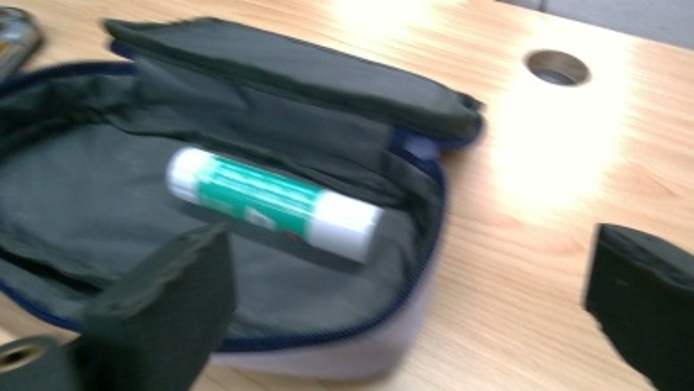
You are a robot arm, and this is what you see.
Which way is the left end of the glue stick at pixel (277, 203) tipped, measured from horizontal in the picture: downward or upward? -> upward
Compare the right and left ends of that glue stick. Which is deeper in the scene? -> the left end
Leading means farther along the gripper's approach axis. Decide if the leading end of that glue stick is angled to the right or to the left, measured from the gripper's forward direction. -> to the left
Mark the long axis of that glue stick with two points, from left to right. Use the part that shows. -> (169, 164) and (374, 238)
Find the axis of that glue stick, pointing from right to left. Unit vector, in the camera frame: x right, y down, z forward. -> (-0.91, -0.31, 0.27)
